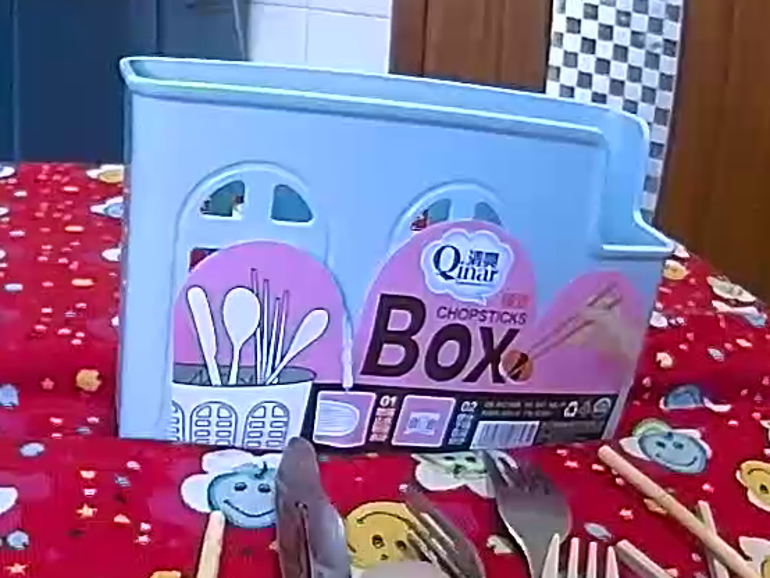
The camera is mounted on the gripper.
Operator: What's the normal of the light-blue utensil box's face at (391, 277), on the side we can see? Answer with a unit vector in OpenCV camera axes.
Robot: [0.30, 0.37, -0.88]
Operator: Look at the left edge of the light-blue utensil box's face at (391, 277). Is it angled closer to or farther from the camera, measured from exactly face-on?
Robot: closer
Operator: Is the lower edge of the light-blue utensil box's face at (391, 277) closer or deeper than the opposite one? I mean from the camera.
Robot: deeper
